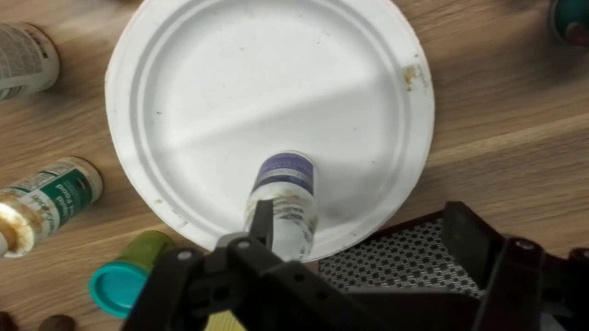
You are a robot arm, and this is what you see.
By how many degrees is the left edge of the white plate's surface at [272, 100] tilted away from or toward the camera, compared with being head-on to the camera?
7° away.

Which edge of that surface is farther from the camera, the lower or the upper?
Lower.

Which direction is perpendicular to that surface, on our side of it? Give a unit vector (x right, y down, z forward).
x=-0.06, y=0.40, z=-0.91

